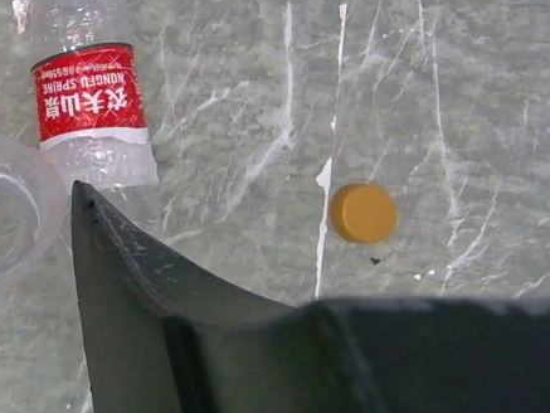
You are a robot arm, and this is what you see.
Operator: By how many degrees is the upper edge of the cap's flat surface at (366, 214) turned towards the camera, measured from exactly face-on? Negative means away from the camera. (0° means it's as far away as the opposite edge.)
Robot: 2
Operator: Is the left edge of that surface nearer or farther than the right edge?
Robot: nearer
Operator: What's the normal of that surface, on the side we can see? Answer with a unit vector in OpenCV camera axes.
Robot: x=0.44, y=0.02, z=-0.90
